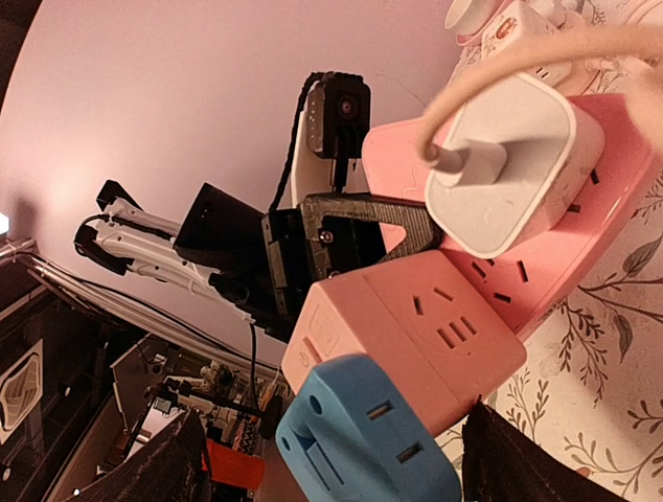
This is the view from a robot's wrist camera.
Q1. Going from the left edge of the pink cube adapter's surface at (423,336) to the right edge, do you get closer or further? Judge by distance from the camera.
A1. further

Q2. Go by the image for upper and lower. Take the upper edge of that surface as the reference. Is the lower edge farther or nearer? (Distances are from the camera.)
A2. nearer

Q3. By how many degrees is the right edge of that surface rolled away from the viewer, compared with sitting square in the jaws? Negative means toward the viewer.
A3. 15

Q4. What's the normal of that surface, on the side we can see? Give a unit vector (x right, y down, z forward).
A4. x=0.24, y=-0.70, z=-0.67

